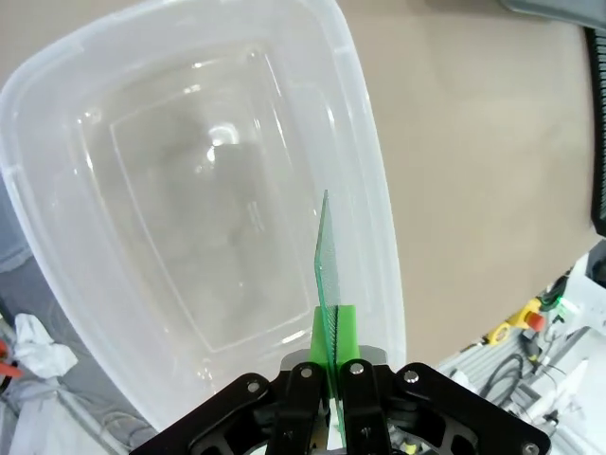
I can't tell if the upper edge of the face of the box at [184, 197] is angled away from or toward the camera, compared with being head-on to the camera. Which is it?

Toward.

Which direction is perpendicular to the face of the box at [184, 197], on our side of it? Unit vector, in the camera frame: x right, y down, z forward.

x=0.32, y=0.31, z=-0.90

